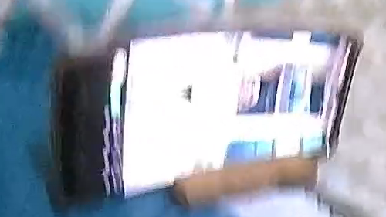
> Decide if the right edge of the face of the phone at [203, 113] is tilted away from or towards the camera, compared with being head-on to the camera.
Away from the camera.
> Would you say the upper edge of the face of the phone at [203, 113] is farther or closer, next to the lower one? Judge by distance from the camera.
Closer.
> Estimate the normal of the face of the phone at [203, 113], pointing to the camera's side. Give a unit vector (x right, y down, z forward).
(0.51, 0.16, -0.84)
